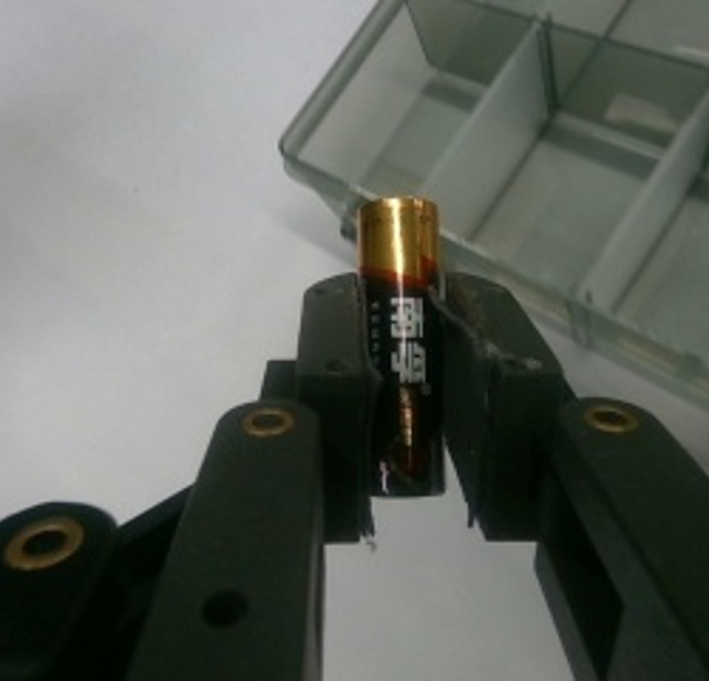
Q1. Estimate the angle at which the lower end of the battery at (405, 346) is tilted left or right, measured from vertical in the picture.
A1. 5 degrees right

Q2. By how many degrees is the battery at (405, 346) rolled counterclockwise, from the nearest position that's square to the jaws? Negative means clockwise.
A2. 5

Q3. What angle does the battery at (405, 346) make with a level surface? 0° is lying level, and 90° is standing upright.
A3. 15 degrees

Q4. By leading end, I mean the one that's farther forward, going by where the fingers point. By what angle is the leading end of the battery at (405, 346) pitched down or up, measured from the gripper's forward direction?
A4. 69 degrees up

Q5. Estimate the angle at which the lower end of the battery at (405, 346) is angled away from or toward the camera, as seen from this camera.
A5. 2 degrees toward

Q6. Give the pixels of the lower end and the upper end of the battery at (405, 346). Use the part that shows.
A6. (416, 495) and (393, 198)

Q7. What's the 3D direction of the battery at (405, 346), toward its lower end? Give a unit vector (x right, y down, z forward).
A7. [0.08, 1.00, -0.06]

